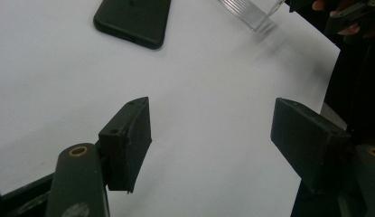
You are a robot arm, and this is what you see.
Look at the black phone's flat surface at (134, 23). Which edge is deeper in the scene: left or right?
the right edge
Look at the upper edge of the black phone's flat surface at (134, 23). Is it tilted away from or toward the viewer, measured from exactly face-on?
away from the viewer
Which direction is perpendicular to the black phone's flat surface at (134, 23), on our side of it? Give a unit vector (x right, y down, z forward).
[0.37, -0.48, -0.80]
